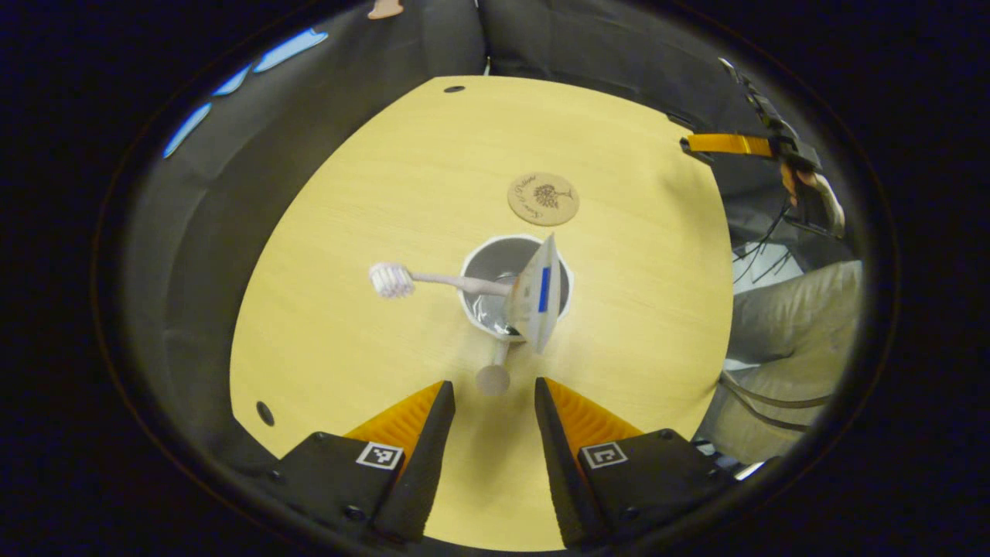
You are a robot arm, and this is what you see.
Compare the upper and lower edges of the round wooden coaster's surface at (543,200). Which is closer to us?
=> Lower
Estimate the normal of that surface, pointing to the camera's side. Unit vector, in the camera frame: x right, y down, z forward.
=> [-0.08, -0.30, -0.95]
